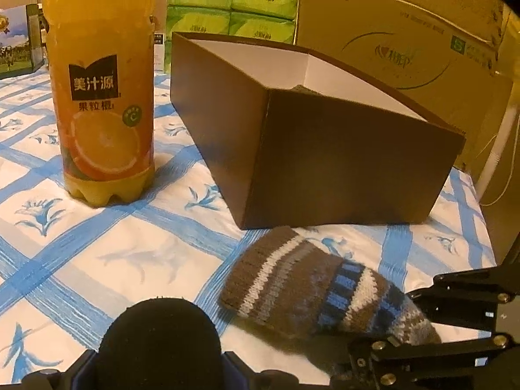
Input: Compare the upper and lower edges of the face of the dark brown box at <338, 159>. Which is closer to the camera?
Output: The upper edge
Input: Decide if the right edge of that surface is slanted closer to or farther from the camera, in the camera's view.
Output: Farther
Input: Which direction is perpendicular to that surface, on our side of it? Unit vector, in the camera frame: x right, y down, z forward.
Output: (0.35, 0.57, -0.74)
